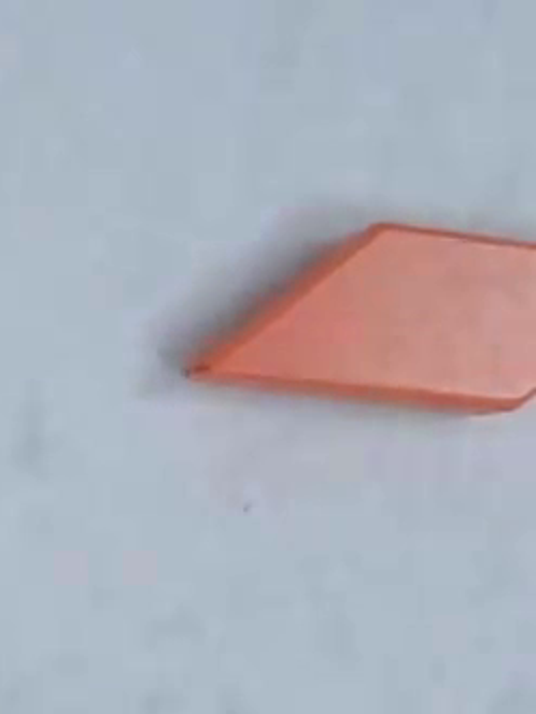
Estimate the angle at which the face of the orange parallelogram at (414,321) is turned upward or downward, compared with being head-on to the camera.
Up by 6°
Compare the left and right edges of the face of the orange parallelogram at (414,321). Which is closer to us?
Left
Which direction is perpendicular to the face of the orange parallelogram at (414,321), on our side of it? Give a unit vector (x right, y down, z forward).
x=0.41, y=-0.07, z=-0.91
